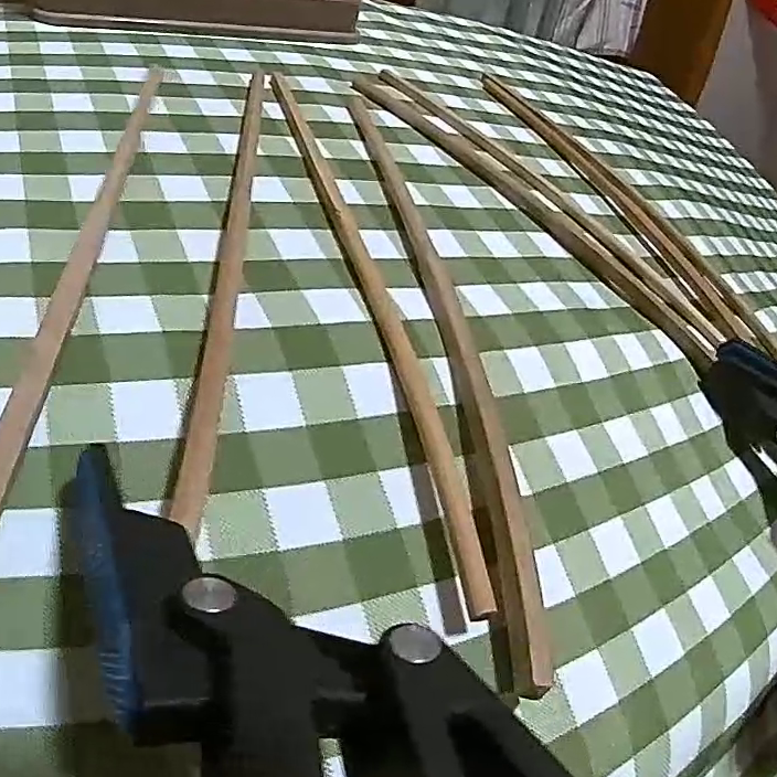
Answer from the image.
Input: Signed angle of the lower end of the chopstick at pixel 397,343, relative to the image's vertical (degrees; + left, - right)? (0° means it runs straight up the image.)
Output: -22
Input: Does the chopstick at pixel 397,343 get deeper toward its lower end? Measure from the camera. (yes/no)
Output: no
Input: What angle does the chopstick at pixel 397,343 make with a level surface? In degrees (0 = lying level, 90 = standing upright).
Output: 2 degrees
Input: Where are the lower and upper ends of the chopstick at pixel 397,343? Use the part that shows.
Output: 486,618 and 267,81
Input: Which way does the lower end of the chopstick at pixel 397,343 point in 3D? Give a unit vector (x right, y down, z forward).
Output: [0.29, 0.75, -0.60]
